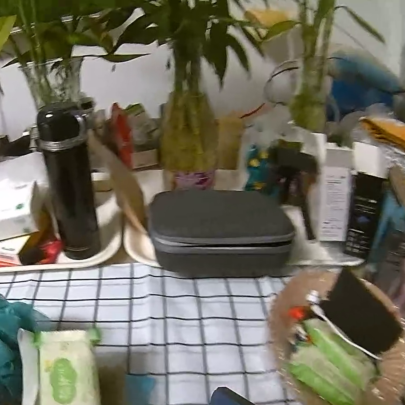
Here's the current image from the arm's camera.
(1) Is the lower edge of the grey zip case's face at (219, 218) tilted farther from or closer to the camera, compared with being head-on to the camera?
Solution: Closer.
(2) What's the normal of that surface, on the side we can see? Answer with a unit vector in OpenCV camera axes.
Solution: (0.01, -0.88, -0.48)
